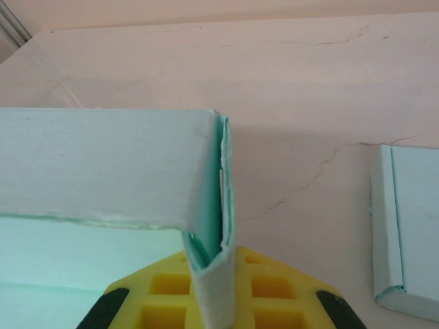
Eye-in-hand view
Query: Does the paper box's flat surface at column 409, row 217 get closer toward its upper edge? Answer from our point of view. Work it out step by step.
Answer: Normal (right, down, forward): [-0.23, -0.58, -0.78]
Result: no
